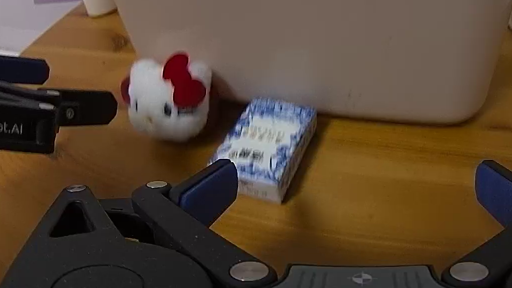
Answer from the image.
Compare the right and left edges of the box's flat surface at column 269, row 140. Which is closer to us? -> The right edge
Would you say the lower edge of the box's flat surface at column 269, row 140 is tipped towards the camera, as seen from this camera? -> Yes
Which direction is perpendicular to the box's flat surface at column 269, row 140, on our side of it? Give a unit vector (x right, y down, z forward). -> [-0.22, -0.67, -0.71]
